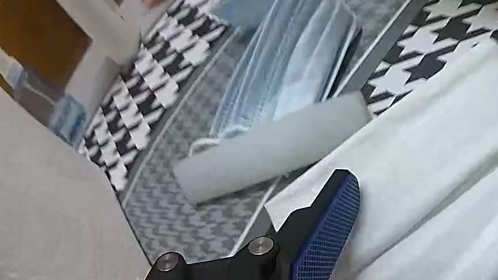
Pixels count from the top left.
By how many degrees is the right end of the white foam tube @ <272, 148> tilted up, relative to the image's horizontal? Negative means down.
24
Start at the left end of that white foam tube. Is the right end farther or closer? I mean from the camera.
Closer.
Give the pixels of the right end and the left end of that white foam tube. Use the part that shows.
<367, 107> and <180, 189>
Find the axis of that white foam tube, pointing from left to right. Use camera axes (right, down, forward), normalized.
[0.78, -0.35, -0.52]
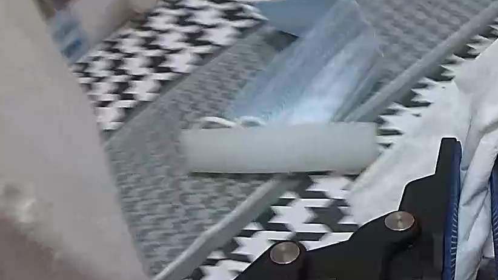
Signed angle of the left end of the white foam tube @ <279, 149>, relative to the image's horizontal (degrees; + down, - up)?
0
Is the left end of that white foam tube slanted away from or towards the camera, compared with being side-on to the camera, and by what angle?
Away from the camera by 22 deg.
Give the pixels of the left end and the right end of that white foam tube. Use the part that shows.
<181, 147> and <378, 147>
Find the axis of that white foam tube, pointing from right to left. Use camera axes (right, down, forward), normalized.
[-0.90, 0.02, 0.43]
